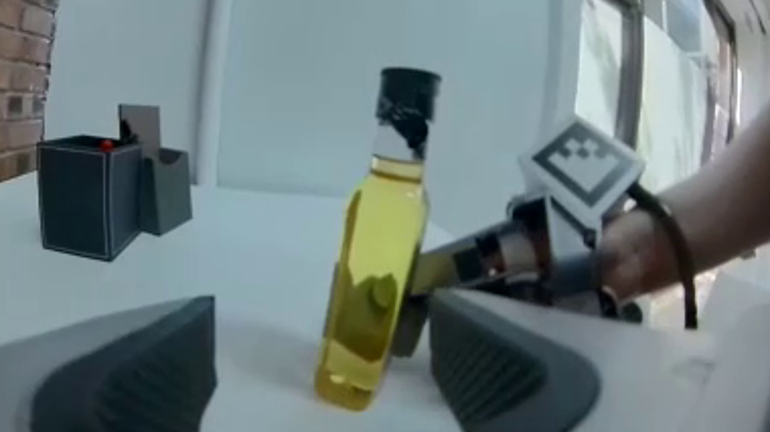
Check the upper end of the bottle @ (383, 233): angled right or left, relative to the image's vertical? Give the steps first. Ends: upper (411, 69); lower (339, 406)
Result: Right
